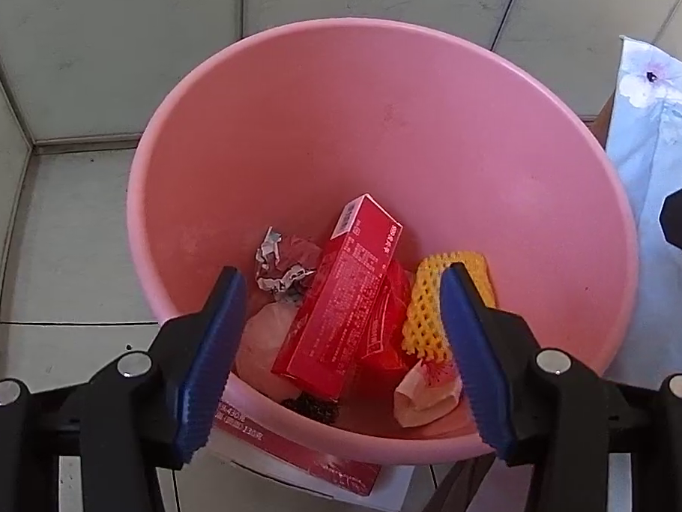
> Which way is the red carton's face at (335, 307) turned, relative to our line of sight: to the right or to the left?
Right.
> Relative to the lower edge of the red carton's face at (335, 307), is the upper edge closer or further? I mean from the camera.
Further.
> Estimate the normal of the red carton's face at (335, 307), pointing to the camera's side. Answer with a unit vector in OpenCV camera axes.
(0.48, -0.25, -0.84)
